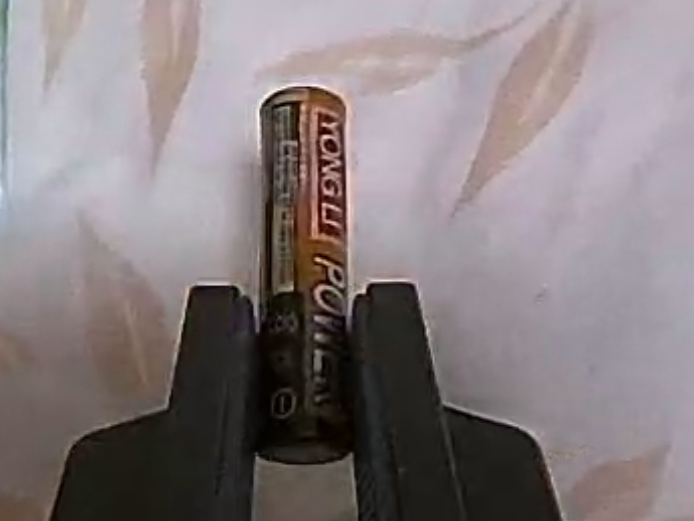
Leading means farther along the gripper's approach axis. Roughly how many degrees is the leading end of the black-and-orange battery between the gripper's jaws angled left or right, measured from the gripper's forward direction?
Right by 1°.
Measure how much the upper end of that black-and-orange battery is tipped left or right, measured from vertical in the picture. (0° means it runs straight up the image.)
0°.
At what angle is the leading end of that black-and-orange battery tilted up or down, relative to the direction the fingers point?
Up by 31°.
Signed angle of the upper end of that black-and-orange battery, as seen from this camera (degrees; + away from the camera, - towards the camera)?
32
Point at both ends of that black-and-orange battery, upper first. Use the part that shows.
306,87 and 308,461
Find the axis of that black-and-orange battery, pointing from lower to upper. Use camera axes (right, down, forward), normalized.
(-0.02, -0.85, 0.53)
